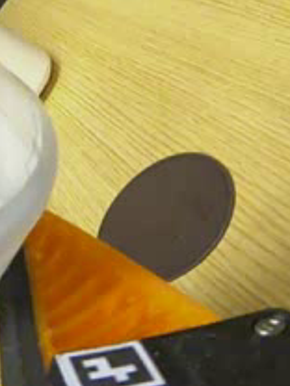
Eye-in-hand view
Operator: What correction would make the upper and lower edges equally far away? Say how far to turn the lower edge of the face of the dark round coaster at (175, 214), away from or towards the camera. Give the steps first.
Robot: Normal (right, down, forward): (-0.55, -0.35, -0.76)
Result: turn it away from the camera by 22°
